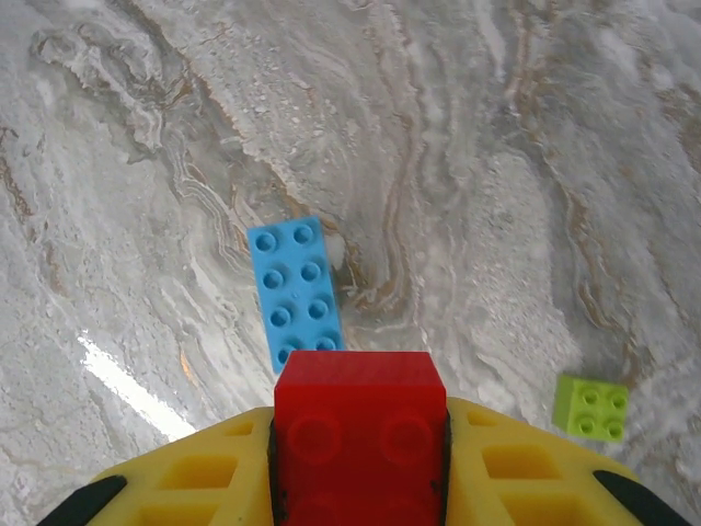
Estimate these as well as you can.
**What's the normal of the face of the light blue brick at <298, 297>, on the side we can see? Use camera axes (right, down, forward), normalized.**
[0.02, -0.04, -1.00]

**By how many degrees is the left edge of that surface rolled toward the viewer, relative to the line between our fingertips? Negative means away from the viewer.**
2

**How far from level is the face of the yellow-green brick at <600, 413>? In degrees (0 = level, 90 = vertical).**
7°

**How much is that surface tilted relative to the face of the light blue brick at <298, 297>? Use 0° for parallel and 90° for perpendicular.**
7°

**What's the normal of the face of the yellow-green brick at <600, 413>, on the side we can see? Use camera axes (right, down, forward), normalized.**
[-0.10, -0.08, -0.99]

